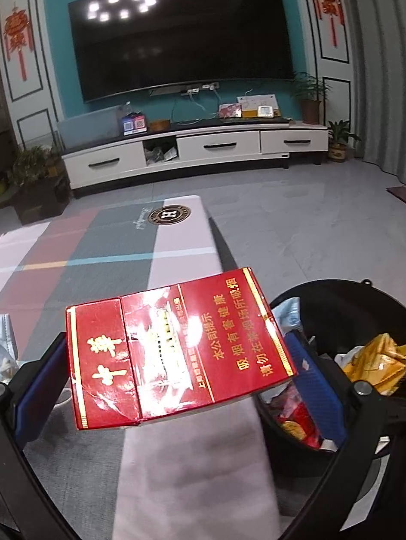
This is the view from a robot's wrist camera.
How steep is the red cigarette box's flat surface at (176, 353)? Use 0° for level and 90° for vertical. 17 degrees
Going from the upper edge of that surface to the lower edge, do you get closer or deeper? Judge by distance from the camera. closer
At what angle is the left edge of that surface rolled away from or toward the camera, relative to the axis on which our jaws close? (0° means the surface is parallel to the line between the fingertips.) 1 degree away
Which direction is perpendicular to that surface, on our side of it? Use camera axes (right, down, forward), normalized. (0.04, -0.58, -0.81)
